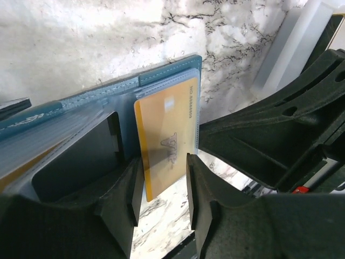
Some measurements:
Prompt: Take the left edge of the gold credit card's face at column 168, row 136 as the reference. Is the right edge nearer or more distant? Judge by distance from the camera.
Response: More distant

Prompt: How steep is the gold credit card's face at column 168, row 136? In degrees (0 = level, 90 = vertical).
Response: 2°

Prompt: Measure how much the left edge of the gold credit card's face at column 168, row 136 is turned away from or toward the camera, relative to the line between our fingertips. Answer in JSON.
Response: {"direction": "toward", "degrees": 44}

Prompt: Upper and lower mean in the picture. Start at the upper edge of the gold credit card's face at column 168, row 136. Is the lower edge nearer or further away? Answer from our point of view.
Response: Further away

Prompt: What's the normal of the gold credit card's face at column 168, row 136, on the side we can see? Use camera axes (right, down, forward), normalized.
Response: [0.69, 0.39, -0.61]

